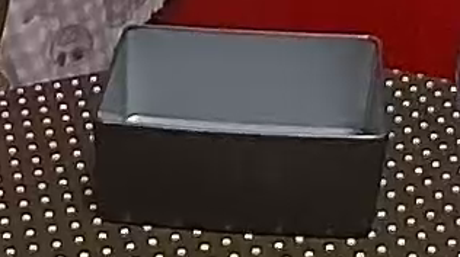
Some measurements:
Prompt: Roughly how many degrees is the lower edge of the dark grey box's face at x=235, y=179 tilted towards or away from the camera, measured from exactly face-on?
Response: 41 degrees away from the camera

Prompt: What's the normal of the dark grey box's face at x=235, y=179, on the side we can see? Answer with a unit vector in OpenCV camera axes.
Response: x=-0.08, y=0.61, z=-0.79

